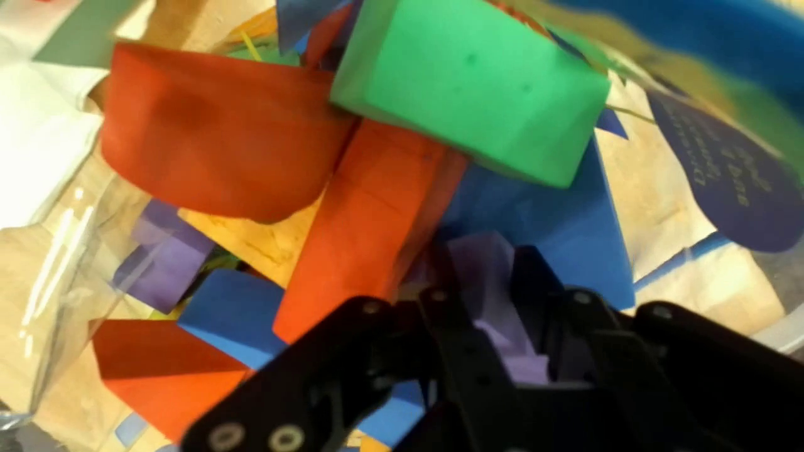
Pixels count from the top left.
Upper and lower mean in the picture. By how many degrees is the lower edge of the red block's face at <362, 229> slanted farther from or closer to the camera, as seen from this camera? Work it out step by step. Normal (right, down, forward): [-0.40, 0.08, -0.91]
Result: Farther from the camera by 5°.
